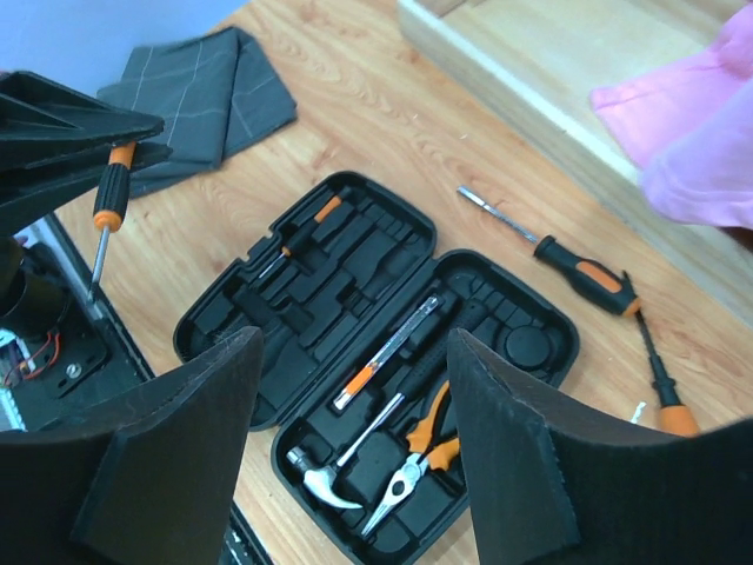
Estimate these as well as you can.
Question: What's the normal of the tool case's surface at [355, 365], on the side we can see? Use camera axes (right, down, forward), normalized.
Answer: (-0.19, -0.40, -0.90)

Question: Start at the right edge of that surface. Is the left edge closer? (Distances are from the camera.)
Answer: no

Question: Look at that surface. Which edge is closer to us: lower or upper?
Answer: the lower edge

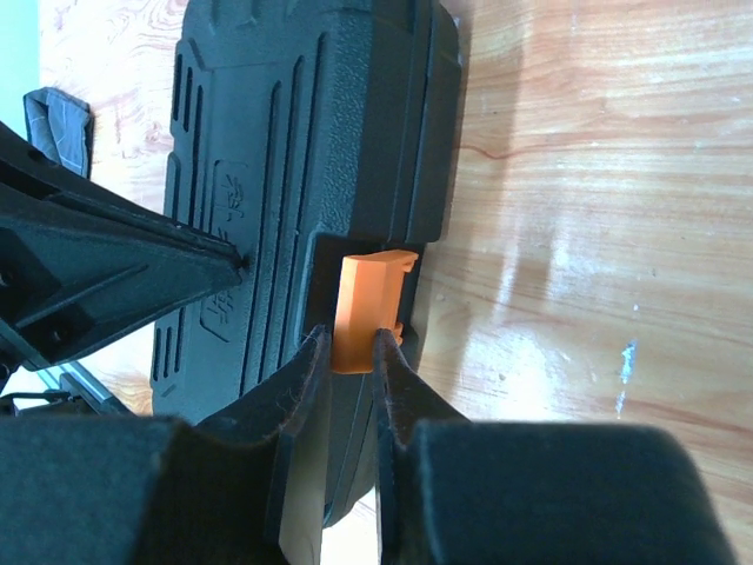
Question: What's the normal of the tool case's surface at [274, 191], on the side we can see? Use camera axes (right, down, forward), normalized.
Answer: (-0.66, 0.03, -0.75)

